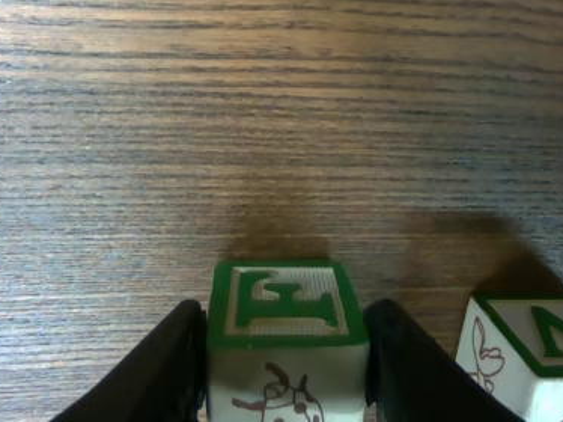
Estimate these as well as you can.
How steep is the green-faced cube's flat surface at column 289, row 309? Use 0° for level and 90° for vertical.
89°.

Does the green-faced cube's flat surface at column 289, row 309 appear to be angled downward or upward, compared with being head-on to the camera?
Up.

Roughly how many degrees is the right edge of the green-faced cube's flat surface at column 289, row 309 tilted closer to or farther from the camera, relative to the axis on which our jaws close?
Farther by 1°.

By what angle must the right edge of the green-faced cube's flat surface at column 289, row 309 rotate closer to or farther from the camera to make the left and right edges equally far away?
Turn it closer to the camera by 3°.

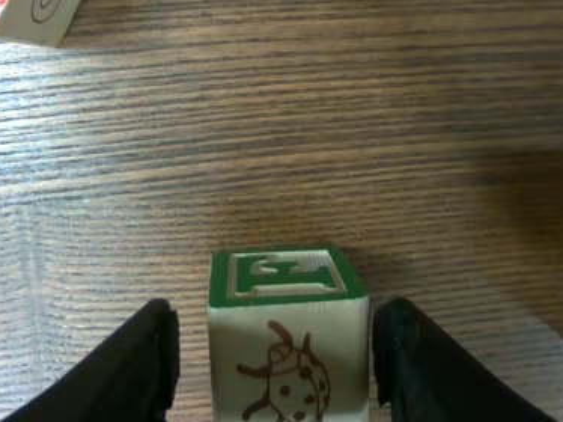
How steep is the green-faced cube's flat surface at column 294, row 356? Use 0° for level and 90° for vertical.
1°.

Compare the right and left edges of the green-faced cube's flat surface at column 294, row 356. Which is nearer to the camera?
Left.

